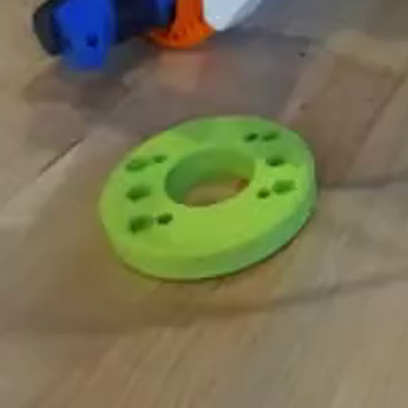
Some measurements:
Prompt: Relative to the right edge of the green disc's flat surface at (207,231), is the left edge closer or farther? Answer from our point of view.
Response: farther

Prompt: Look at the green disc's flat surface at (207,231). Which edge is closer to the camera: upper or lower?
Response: lower

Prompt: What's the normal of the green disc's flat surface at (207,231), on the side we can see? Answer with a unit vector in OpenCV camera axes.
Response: [-0.20, -0.69, -0.70]

